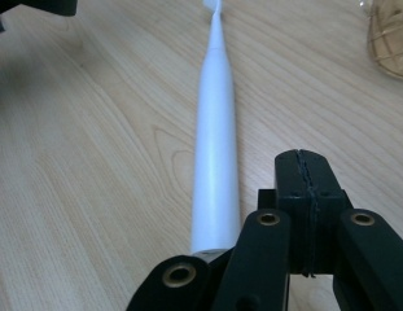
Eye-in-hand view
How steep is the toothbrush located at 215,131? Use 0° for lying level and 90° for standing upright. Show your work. Ends: lower 214,253; upper 217,0
Axis, upper to lower (right, down, forward): (-0.03, 0.86, -0.51)
Up: (-0.32, -0.51, -0.80)
Result: 1°
